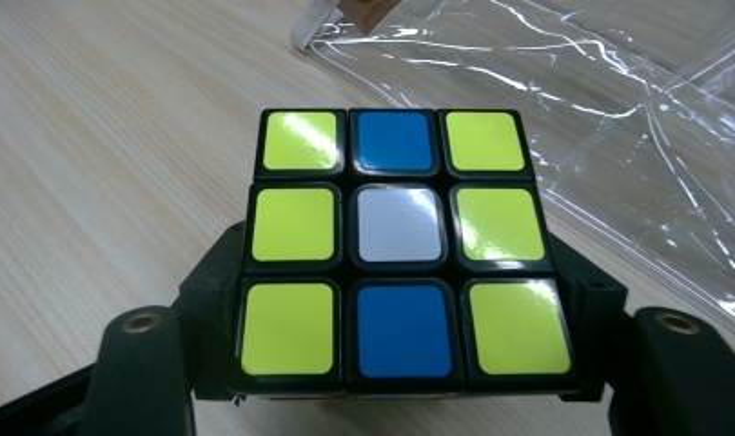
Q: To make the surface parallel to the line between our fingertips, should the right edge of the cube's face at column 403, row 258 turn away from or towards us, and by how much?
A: turn it away from us by 3°
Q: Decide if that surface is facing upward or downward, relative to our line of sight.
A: upward
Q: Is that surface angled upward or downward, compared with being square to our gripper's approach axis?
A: upward
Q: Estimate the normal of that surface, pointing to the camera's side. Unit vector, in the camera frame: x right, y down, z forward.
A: x=-0.01, y=-0.40, z=-0.92
